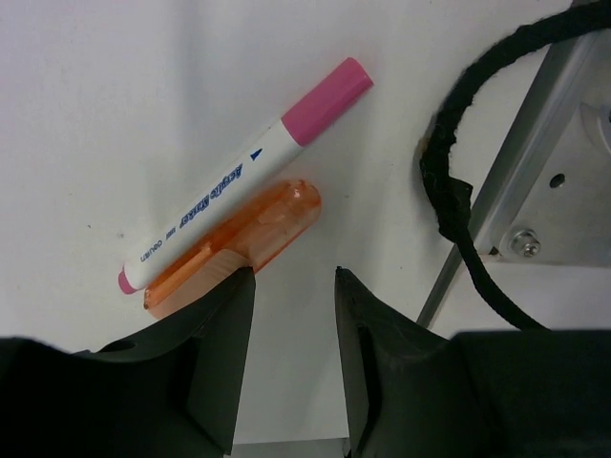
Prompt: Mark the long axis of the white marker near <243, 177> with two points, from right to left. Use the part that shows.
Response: <363, 69> and <121, 289>

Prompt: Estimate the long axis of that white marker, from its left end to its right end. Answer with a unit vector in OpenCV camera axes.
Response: (0.75, -0.61, -0.27)

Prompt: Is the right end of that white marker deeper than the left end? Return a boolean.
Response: False

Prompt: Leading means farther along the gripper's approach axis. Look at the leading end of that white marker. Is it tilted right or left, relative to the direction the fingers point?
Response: Right

